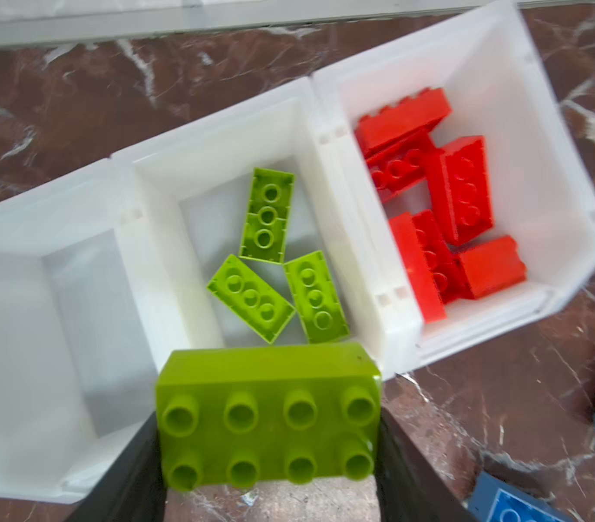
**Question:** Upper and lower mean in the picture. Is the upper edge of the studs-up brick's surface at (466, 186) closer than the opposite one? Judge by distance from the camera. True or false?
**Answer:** true

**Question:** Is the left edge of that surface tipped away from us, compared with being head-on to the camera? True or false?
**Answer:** false

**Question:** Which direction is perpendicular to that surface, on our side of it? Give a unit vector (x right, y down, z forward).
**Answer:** x=0.16, y=0.37, z=-0.91

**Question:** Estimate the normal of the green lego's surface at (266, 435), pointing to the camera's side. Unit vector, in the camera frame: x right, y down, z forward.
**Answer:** x=0.14, y=0.14, z=-0.98

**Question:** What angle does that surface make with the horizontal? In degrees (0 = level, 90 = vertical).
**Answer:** 12 deg

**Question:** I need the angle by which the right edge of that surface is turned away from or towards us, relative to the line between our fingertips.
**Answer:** 2 deg away

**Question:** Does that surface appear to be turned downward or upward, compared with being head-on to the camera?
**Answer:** down

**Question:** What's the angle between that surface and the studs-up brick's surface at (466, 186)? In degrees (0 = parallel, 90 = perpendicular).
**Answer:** 14 deg

